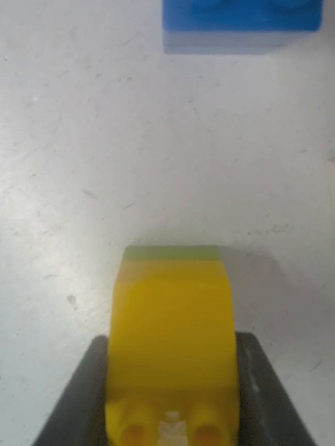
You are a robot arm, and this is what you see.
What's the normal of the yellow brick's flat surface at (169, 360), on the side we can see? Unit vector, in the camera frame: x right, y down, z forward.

(0.04, -0.25, -0.97)

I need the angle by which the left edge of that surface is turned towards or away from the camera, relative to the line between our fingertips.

2° away

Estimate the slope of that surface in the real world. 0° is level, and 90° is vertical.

37°

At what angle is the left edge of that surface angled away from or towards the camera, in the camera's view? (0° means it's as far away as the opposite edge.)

2° towards

